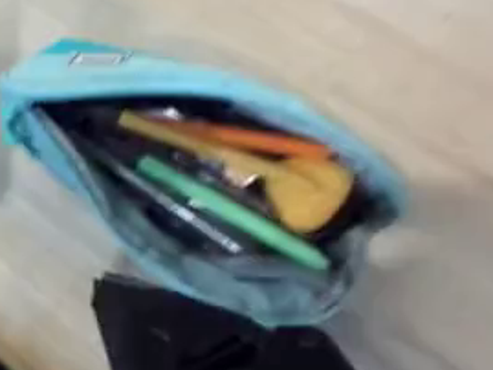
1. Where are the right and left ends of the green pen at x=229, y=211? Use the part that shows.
x=329, y=267 and x=139, y=160
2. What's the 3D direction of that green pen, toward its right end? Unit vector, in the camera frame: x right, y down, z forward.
x=0.85, y=0.52, z=-0.05
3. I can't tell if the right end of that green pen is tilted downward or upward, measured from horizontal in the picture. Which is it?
down
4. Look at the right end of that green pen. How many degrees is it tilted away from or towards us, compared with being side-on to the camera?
3 degrees towards
